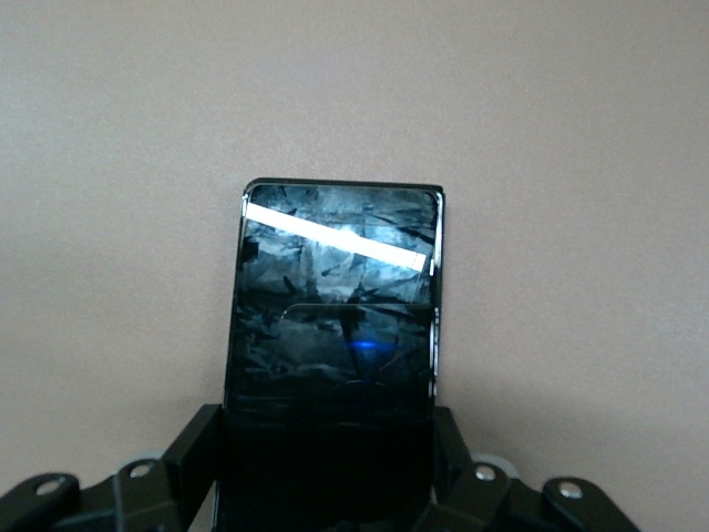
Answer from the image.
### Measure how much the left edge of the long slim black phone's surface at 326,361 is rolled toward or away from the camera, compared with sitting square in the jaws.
away by 2°

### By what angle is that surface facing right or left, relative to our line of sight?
left by 6°

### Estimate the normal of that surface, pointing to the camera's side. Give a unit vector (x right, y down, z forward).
(-0.04, -0.13, -0.99)

